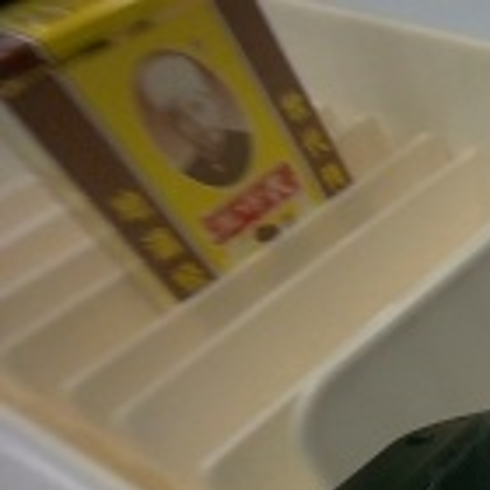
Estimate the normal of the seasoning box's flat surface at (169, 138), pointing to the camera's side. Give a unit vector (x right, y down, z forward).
[0.51, 0.24, -0.82]
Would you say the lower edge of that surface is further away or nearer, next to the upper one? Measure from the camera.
Further away.
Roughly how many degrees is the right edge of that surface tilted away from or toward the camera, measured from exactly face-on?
Away by 28°.
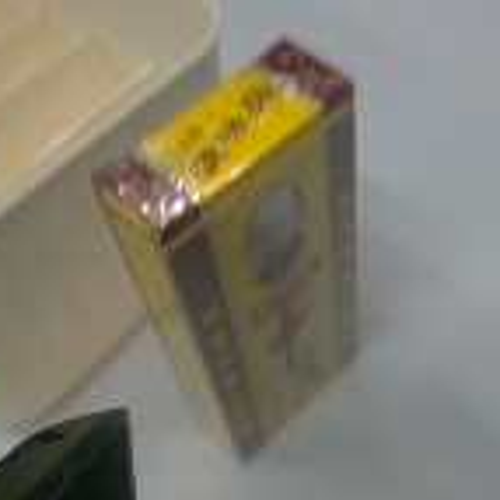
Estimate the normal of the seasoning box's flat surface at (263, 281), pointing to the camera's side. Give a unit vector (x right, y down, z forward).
[0.67, 0.52, -0.53]
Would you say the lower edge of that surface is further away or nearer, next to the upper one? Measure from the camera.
Further away.
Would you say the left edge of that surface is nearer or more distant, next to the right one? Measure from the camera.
Nearer.
